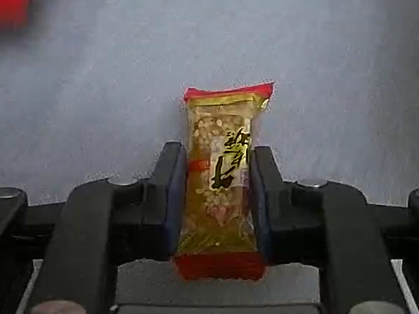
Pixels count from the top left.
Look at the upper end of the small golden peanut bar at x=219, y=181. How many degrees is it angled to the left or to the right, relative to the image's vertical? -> Right by 4 degrees
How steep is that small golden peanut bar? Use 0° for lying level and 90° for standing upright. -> 11 degrees
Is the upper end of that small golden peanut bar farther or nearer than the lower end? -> Farther
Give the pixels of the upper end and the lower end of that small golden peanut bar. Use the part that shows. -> x=226, y=80 and x=212, y=282
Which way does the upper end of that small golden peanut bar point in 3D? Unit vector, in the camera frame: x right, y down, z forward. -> x=0.07, y=-0.81, z=0.58
